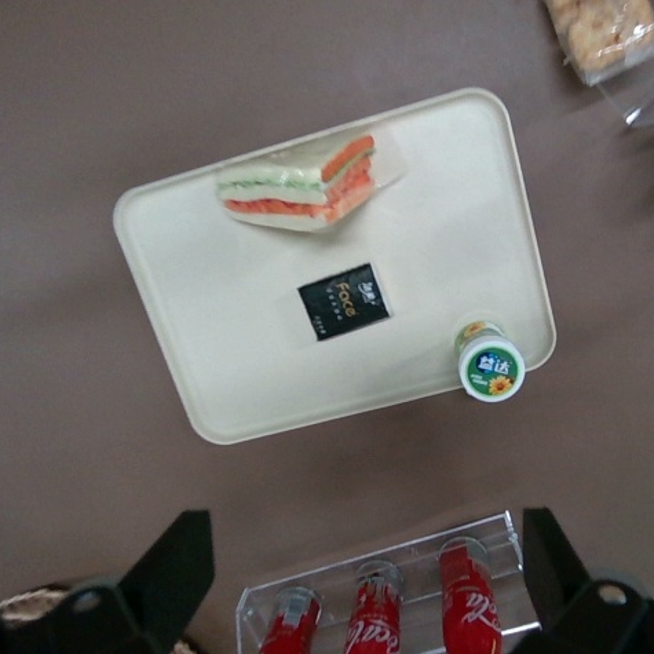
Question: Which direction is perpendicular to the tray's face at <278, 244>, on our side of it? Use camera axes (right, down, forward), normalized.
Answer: (-0.17, 0.23, -0.96)

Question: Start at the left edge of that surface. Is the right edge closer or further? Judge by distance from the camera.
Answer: Closer

